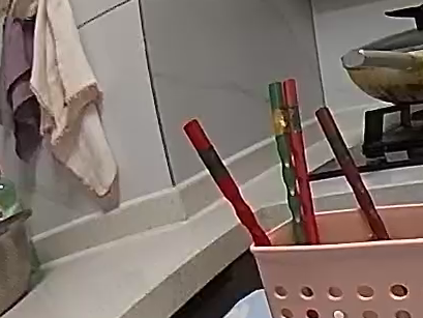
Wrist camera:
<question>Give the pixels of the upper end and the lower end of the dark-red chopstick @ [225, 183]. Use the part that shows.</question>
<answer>[187, 121] and [265, 246]</answer>
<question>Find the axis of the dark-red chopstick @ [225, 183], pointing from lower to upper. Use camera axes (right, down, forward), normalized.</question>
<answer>(-0.55, -0.84, 0.01)</answer>
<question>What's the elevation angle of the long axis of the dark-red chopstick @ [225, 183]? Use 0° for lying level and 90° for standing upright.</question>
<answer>71°.</answer>
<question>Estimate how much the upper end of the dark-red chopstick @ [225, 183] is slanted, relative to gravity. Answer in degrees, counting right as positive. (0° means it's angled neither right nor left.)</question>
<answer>-18</answer>
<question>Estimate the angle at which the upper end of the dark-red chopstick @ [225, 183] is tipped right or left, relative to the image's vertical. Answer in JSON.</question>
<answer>{"direction": "left", "degrees": 32}</answer>
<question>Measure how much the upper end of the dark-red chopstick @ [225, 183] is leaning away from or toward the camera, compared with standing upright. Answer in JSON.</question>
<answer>{"direction": "away", "degrees": 7}</answer>
